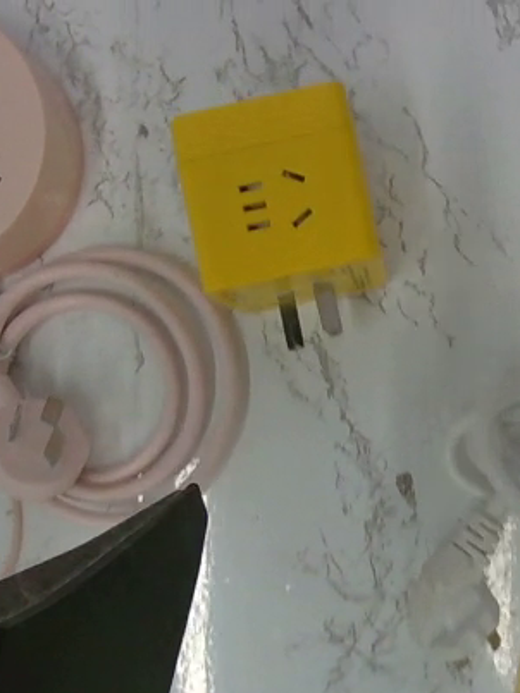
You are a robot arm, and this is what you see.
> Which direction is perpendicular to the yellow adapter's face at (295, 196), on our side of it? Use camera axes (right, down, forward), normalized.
[-0.23, -0.09, -0.97]
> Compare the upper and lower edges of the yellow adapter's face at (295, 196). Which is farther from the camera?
The upper edge.
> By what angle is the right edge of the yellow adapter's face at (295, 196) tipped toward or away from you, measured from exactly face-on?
10° toward me.
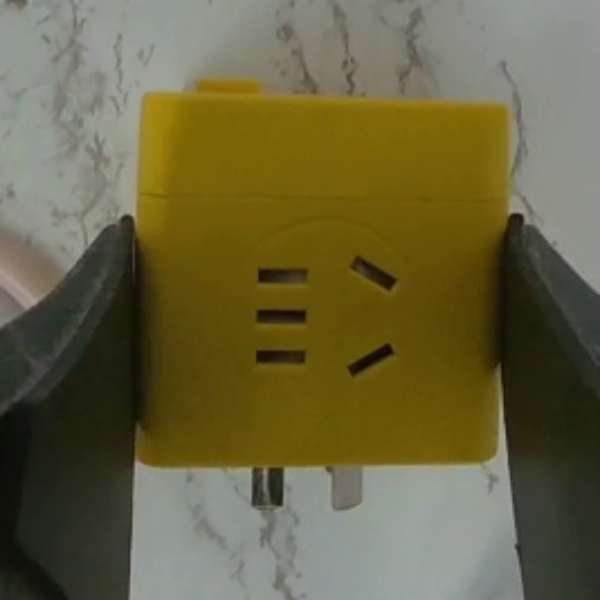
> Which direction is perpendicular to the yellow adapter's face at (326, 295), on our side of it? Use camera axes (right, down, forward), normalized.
[0.07, 0.18, -0.98]
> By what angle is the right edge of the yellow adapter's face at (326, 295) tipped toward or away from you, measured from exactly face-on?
6° away from me.
